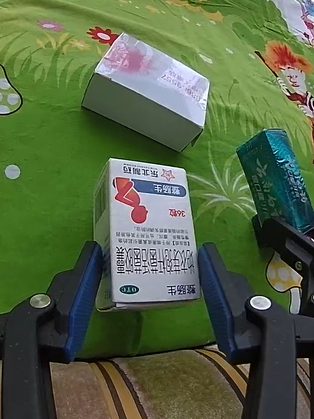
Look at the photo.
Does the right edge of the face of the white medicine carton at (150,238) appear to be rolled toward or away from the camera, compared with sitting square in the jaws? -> away from the camera
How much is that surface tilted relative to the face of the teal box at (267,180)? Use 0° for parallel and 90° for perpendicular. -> 88 deg
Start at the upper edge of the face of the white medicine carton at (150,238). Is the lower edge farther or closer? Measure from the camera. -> closer
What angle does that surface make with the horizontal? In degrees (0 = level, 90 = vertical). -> 5 deg
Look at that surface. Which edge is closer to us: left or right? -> the left edge
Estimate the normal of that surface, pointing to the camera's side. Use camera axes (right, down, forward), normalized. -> (0.37, -0.38, -0.85)
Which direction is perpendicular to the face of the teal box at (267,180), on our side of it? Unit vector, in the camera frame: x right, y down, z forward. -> (-0.85, 0.17, -0.49)
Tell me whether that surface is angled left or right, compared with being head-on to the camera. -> left
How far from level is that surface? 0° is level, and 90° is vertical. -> 88 deg
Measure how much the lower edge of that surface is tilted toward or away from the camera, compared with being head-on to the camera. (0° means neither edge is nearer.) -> away from the camera by 9 deg
